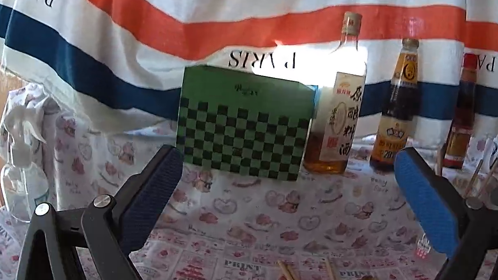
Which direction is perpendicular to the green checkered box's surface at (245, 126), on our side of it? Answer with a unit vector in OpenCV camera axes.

x=-0.05, y=0.32, z=-0.94

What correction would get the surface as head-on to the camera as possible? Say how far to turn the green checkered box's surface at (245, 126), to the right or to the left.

turn it 4 degrees right

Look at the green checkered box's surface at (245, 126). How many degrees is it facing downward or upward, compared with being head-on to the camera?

16 degrees down

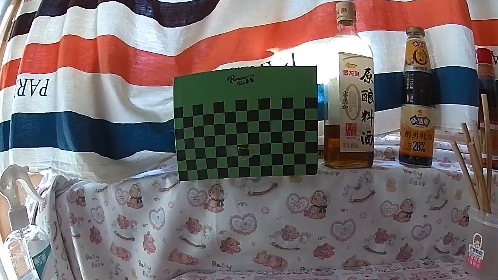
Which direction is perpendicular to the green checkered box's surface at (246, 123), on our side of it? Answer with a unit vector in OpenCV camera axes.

x=-0.13, y=0.08, z=-0.99

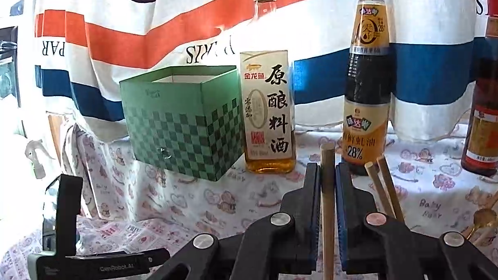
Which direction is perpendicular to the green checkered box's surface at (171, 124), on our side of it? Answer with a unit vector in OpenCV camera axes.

x=-0.41, y=0.42, z=-0.81

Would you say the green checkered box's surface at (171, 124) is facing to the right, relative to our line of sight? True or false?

false

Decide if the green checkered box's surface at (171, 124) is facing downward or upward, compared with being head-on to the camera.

down

